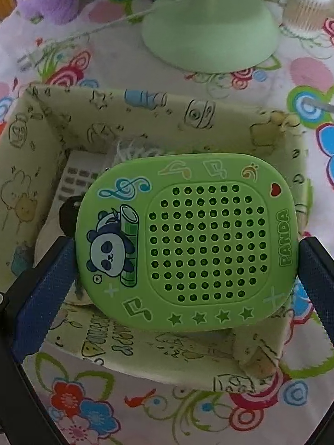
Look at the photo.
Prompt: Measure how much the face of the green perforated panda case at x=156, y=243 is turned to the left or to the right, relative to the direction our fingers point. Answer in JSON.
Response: {"direction": "none", "degrees": 0}

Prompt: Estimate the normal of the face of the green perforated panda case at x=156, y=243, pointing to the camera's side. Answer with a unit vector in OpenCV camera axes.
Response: x=-0.06, y=-0.01, z=-1.00

